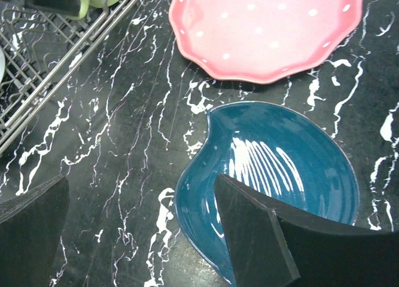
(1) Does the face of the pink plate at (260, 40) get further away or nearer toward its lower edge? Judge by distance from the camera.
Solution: nearer
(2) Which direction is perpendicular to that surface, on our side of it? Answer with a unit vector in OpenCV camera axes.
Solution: (-0.12, -0.18, -0.98)
